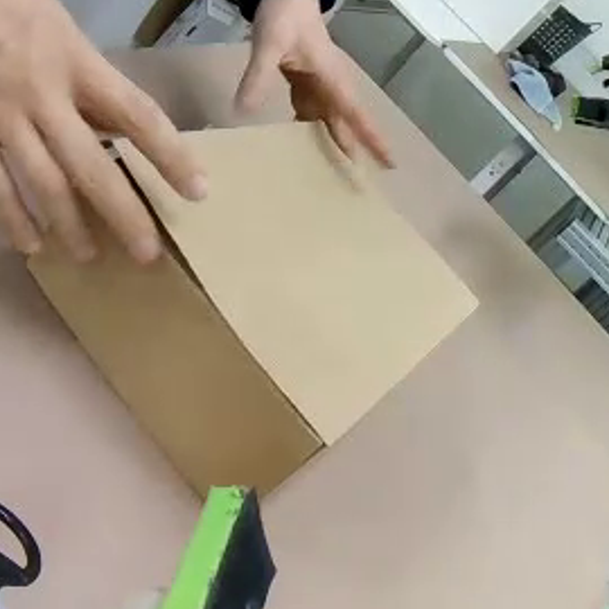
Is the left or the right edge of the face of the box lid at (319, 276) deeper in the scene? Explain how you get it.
Normal (right, down, forward): x=0.61, y=-0.60, z=-0.52
Result: right
